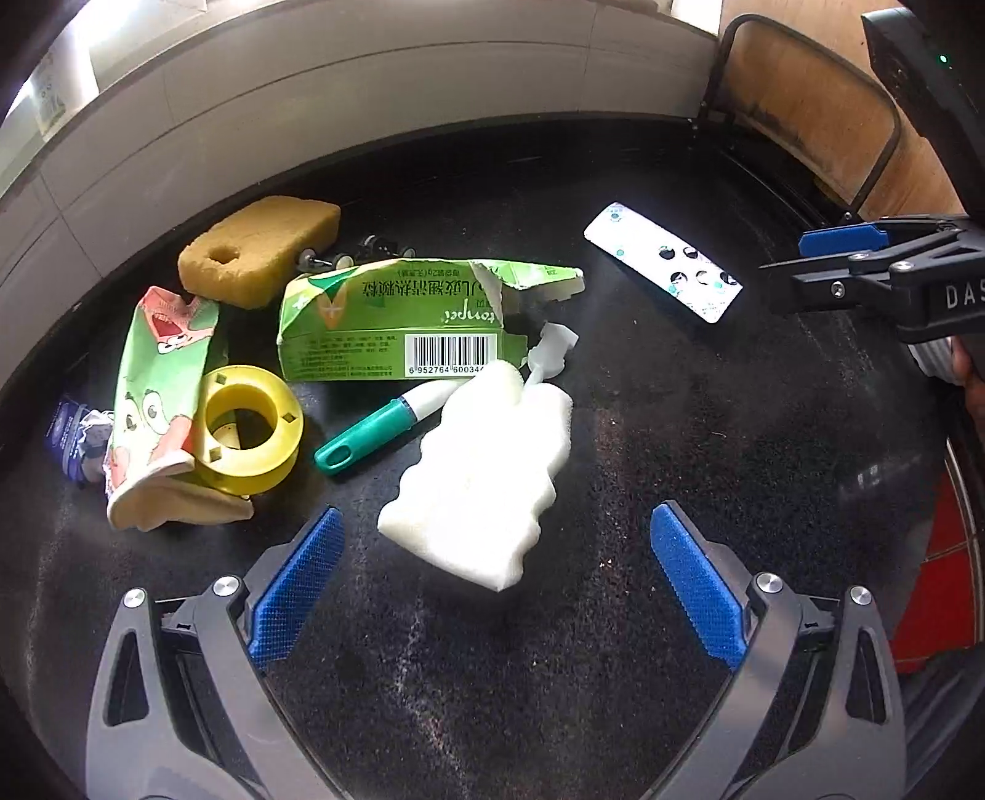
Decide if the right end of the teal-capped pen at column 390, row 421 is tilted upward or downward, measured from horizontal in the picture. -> upward
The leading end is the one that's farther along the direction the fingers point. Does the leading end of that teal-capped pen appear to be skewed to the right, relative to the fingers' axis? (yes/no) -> yes
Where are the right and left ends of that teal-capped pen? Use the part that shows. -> column 465, row 375 and column 317, row 467
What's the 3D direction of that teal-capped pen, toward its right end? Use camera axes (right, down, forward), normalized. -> x=0.80, y=-0.51, z=0.31
